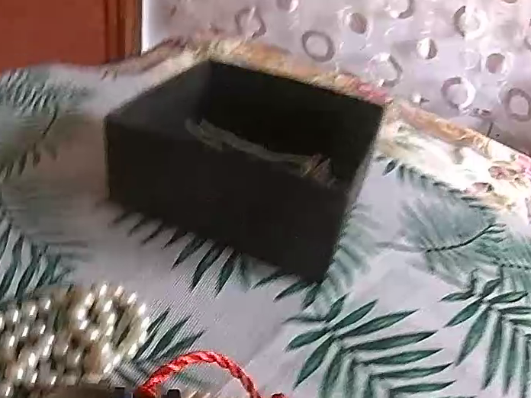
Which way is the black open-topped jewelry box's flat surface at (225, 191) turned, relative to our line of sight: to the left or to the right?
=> left
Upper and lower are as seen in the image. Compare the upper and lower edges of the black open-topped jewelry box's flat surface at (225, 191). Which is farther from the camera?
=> lower
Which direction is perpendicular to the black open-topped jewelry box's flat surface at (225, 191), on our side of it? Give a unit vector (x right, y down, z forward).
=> x=-0.35, y=0.48, z=-0.81
